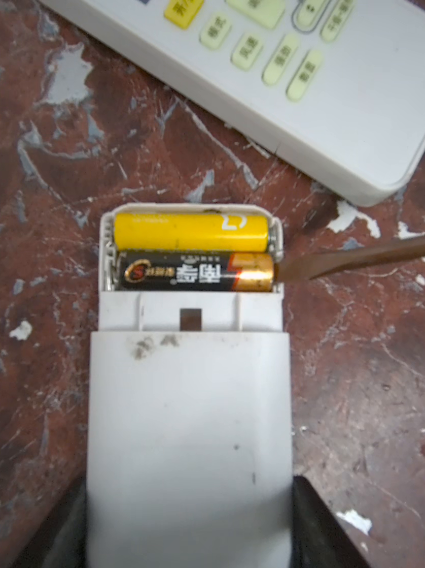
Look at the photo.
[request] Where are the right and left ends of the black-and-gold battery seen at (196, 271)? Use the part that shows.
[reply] (274, 273) and (117, 270)
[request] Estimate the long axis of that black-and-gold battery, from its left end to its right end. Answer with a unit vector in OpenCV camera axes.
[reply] x=1.00, y=0.01, z=0.07
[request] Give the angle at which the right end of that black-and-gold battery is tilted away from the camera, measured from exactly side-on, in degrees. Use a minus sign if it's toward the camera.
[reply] 2
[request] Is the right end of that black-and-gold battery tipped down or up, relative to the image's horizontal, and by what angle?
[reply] 1 deg down
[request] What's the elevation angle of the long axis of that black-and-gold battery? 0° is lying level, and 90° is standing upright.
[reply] 2 deg
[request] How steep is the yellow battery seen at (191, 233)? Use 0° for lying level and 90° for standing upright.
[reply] 3 deg
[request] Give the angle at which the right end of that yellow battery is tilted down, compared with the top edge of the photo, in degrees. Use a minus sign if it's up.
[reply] 0
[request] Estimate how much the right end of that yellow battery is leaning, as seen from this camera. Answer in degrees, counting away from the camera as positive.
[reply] 0
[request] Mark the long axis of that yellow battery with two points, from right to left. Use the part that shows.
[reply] (269, 232) and (114, 233)
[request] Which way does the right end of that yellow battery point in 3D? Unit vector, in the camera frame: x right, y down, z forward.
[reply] x=1.00, y=0.00, z=0.05
